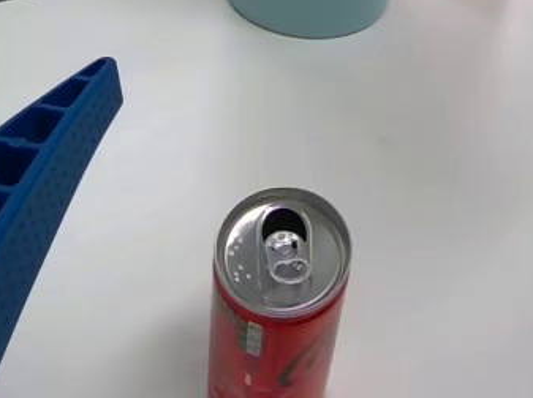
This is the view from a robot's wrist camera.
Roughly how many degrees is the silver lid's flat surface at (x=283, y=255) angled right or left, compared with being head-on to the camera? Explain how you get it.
Normal (right, down, forward): [0.06, -0.61, -0.79]
Result: 5 degrees right

